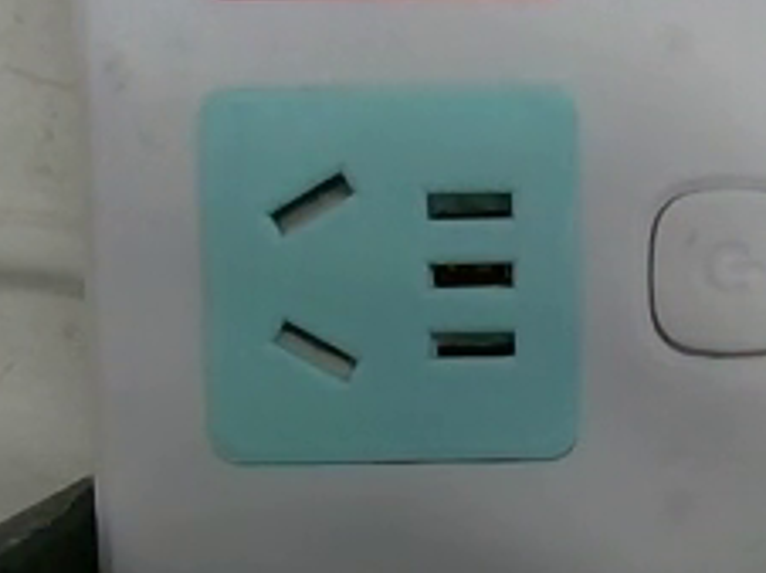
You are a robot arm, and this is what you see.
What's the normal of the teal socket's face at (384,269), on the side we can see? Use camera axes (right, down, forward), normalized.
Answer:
(-0.12, 0.06, -0.99)
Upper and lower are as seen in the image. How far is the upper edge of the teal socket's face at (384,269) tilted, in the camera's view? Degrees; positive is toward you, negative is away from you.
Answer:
3
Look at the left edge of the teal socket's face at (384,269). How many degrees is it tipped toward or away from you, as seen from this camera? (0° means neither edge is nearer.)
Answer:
7° away from me
